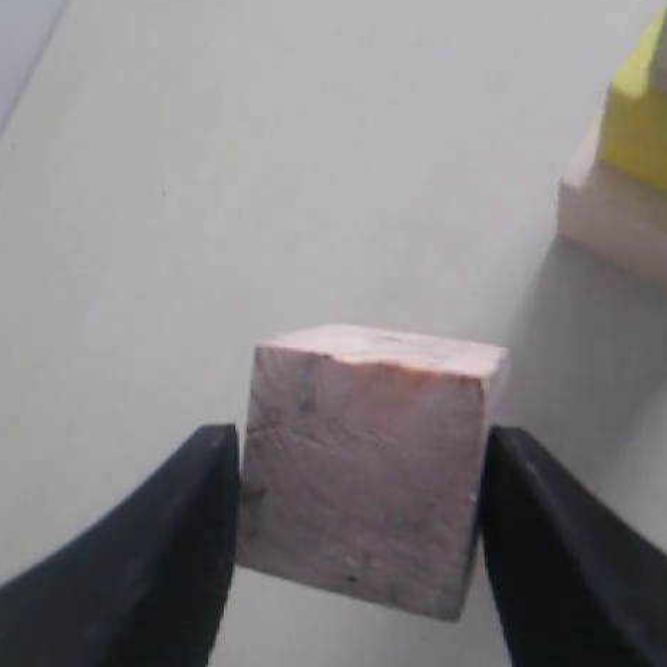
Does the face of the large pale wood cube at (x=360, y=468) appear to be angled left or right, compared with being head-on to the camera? left
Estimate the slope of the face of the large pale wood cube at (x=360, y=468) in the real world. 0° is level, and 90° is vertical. 9 degrees
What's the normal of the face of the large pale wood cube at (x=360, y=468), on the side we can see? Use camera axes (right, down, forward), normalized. [-0.27, 0.06, -0.96]
